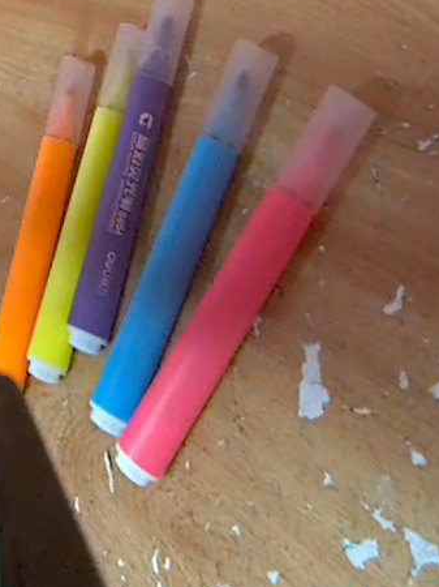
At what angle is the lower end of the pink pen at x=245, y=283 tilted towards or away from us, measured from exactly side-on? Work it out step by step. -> Ends: lower x=129, y=477; upper x=356, y=97
Axis, upper to lower (right, down, forward): (-0.56, 0.81, 0.17)
Result: Away by 9 degrees
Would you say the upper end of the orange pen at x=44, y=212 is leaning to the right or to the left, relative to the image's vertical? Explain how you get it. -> Ends: upper x=83, y=57; lower x=1, y=381
Result: Right
